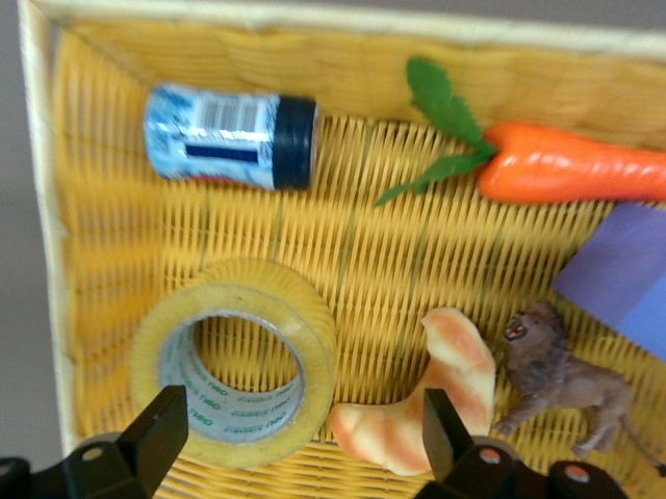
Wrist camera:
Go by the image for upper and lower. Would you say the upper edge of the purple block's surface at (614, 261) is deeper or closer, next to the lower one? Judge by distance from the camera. Deeper
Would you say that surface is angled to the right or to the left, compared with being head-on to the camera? Left
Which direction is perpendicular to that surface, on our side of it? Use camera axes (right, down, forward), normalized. (-0.83, -0.54, -0.13)
